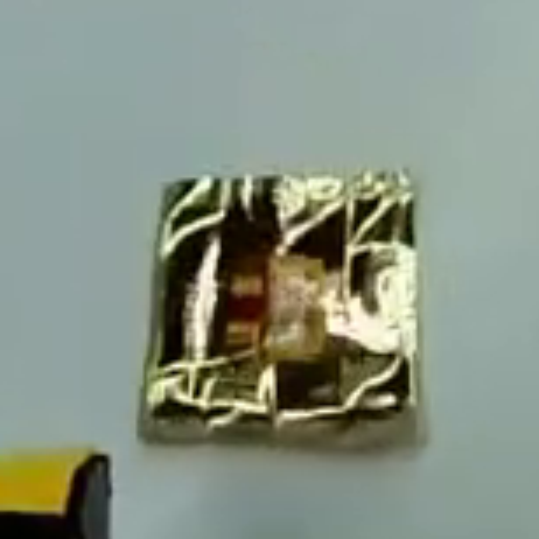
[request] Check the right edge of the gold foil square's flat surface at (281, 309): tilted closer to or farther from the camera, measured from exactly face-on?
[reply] closer
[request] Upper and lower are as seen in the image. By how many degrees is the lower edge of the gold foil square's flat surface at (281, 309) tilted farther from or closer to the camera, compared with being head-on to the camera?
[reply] closer by 17°
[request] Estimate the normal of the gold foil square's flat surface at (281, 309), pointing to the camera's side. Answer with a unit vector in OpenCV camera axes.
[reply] [-0.28, -0.34, -0.90]
